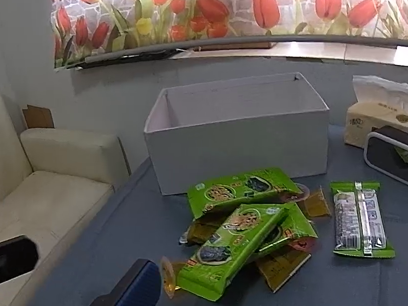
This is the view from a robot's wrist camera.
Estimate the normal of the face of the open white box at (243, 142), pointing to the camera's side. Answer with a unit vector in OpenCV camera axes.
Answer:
[-0.02, 0.50, -0.87]
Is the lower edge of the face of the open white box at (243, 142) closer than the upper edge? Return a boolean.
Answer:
false
